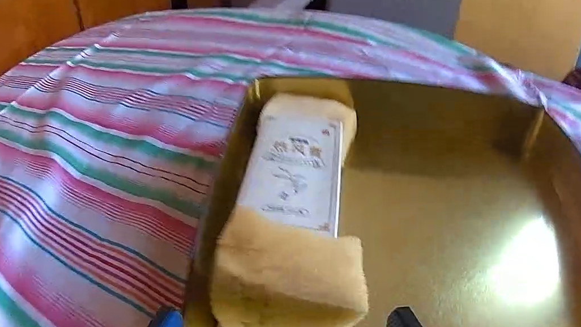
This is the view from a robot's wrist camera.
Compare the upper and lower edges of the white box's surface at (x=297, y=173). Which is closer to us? lower
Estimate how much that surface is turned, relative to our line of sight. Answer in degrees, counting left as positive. -5
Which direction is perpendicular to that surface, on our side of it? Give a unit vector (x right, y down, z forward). x=0.05, y=-0.74, z=-0.67
